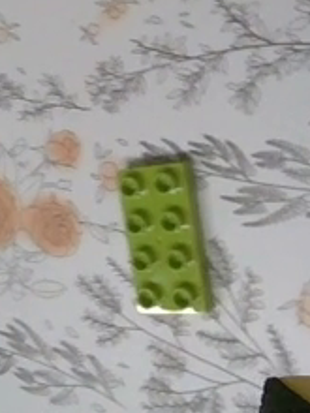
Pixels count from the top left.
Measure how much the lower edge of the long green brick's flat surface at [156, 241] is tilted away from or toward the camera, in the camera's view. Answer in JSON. {"direction": "away", "degrees": 12}
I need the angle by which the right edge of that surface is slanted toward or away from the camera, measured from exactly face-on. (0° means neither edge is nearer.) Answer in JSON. {"direction": "toward", "degrees": 23}
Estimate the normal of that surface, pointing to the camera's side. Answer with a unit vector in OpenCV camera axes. x=-0.38, y=0.15, z=-0.91
